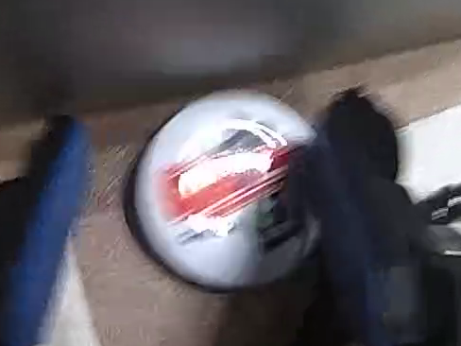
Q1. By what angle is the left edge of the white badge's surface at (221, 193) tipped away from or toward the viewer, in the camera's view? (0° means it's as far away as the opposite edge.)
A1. 10 degrees toward the viewer.

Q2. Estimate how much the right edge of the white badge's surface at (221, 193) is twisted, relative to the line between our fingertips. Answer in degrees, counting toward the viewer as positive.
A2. -7

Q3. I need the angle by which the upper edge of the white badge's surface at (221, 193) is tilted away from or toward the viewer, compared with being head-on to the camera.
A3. 4 degrees away from the viewer.

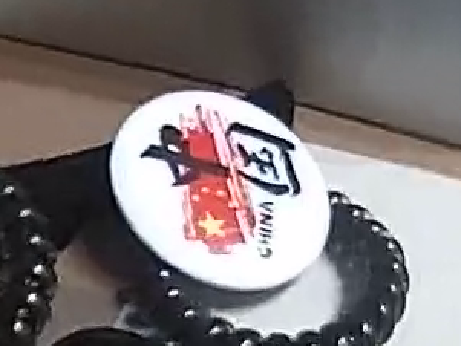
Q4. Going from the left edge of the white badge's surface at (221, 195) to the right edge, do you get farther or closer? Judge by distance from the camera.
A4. Farther.

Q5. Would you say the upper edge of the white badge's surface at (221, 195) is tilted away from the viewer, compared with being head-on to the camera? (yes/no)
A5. Yes.

